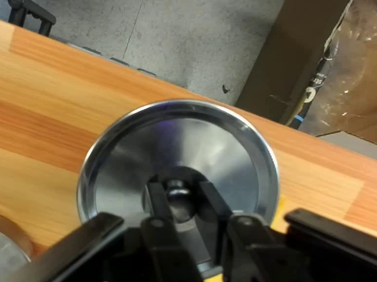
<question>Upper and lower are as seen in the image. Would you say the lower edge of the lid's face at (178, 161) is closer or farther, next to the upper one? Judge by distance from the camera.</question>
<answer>Farther.</answer>
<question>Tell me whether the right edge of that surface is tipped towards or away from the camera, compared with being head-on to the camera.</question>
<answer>Away.</answer>
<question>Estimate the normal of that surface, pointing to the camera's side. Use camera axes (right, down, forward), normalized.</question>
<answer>x=0.18, y=0.22, z=-0.96</answer>
